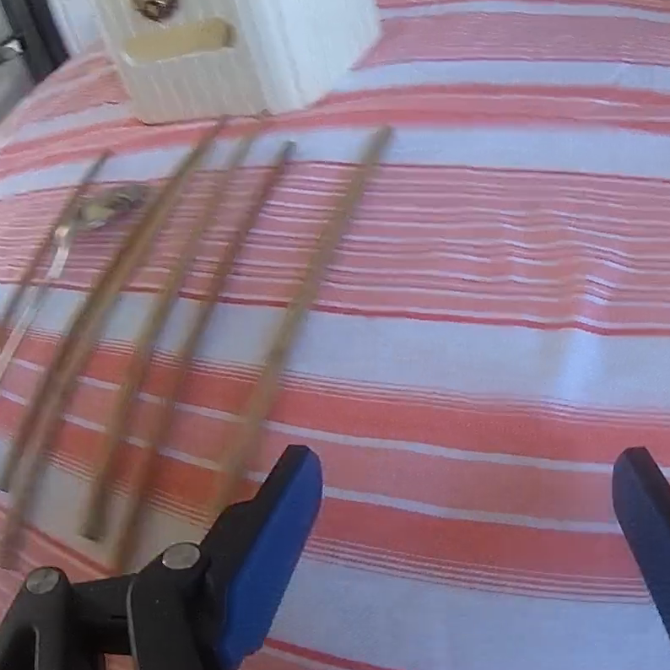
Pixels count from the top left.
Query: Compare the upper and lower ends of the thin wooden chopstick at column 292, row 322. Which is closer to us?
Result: lower
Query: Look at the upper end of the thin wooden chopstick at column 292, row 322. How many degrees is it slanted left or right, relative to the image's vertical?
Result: right by 23 degrees
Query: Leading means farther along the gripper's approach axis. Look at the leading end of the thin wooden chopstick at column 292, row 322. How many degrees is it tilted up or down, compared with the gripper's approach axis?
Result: up by 38 degrees
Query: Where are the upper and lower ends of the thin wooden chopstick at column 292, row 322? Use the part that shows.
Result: column 387, row 125 and column 215, row 526
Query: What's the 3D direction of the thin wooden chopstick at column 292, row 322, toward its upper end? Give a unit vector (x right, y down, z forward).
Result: x=0.31, y=-0.81, z=0.50
